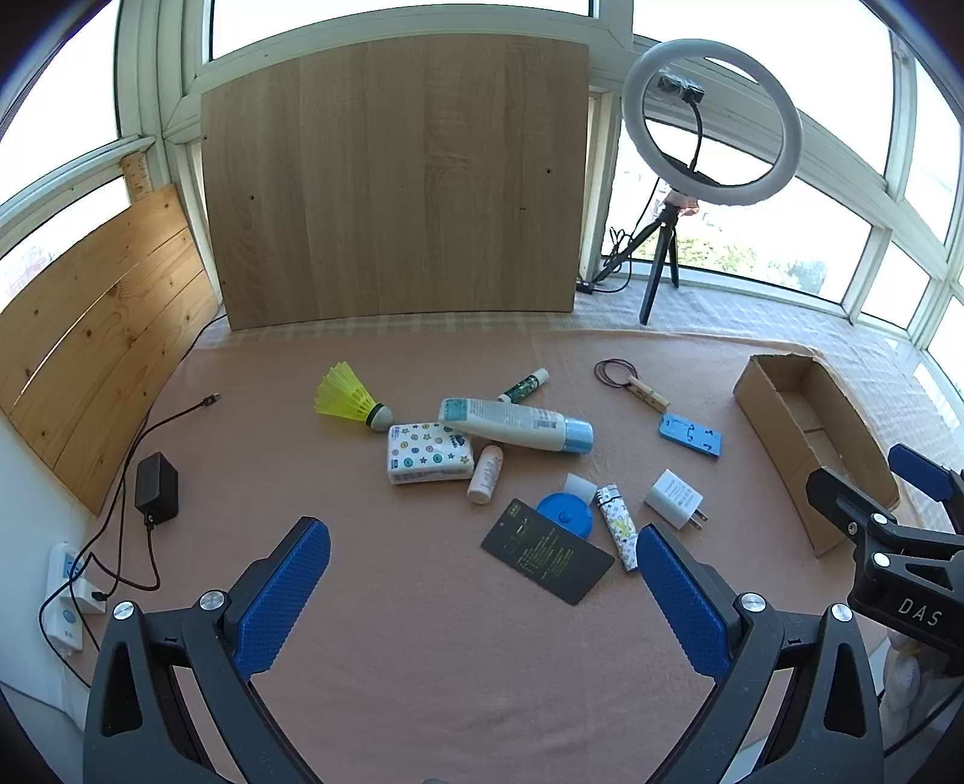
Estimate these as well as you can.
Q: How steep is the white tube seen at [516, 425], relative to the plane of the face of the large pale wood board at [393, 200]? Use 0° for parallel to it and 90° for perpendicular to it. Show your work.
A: Ends: right [593, 440]; left [439, 410]
Axis, left to right (right, down, forward): [0.98, 0.20, 0.05]
Other normal: [0.05, 0.55, -0.84]
Result: 7°
